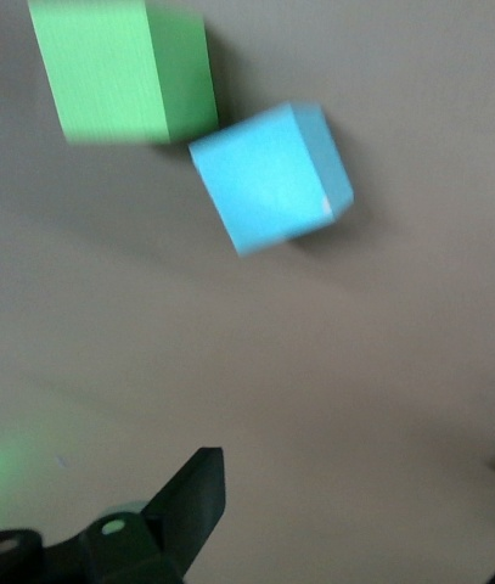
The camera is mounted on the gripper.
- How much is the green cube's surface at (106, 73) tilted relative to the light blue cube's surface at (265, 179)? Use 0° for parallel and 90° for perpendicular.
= 1 degree
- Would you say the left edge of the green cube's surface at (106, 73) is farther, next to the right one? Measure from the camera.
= Yes
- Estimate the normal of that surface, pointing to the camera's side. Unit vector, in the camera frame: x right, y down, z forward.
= [-0.38, 0.37, -0.85]
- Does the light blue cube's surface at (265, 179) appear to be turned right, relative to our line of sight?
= No
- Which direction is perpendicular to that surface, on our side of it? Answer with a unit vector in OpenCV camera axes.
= [-0.37, 0.36, -0.86]
